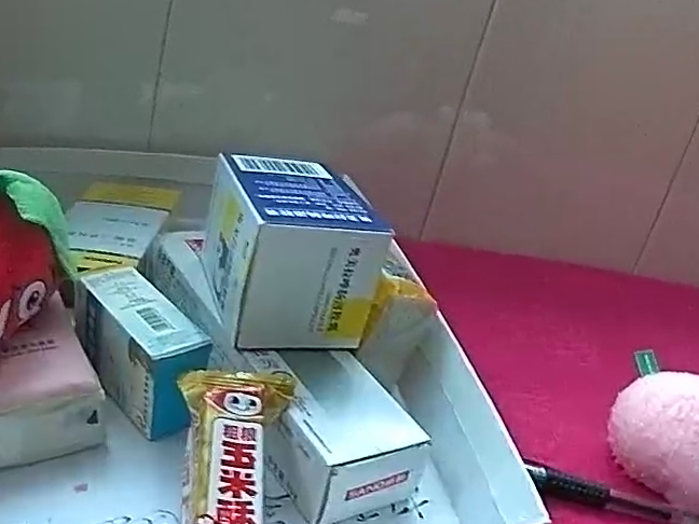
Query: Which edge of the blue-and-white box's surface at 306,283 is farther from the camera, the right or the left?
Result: Right.
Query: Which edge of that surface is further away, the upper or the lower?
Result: Lower.
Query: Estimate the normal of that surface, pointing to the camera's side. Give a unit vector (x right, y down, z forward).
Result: (0.34, 0.47, -0.82)
